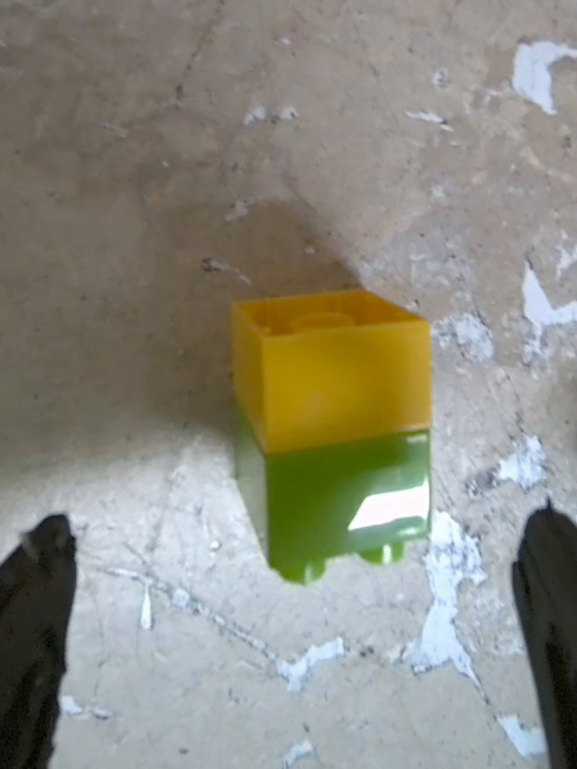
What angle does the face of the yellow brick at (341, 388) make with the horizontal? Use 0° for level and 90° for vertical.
3°
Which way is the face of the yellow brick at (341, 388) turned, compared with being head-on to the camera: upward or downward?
downward
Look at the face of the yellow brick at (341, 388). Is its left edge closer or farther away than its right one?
closer
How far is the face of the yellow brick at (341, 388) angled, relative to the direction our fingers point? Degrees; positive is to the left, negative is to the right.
-17
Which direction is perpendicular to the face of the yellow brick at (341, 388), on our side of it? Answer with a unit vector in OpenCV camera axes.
(0.22, 0.29, -0.93)
